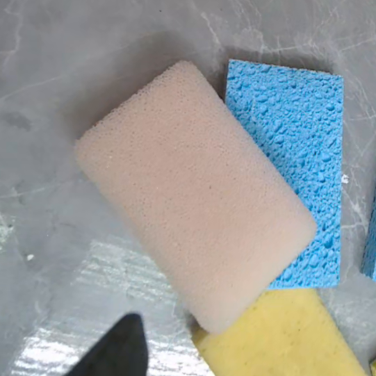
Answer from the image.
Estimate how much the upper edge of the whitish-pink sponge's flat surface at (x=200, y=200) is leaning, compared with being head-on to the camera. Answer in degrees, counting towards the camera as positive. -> -2
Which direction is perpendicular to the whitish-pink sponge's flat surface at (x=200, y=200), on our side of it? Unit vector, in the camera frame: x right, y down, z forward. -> (-0.03, -0.05, -1.00)
